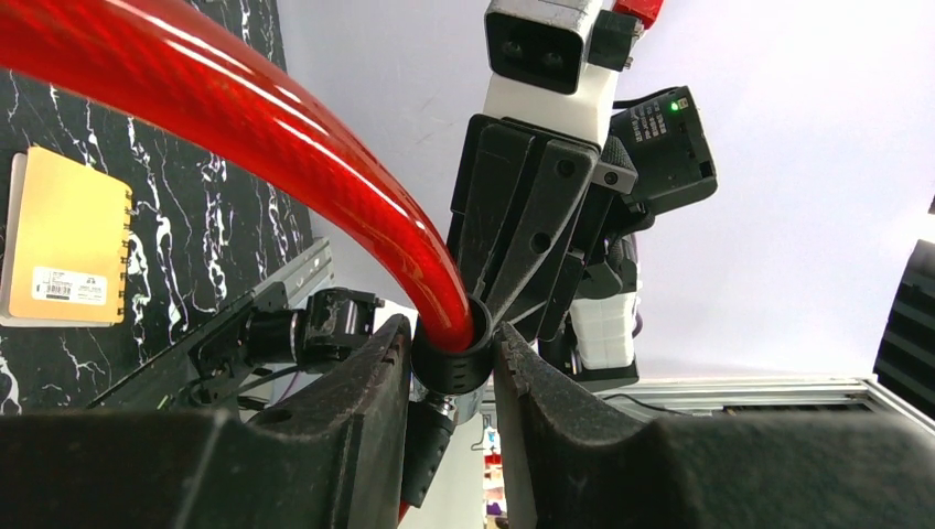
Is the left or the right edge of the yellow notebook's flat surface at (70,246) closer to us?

the left edge

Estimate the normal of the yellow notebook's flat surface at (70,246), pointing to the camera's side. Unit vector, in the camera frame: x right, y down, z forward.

(0.99, -0.07, -0.14)

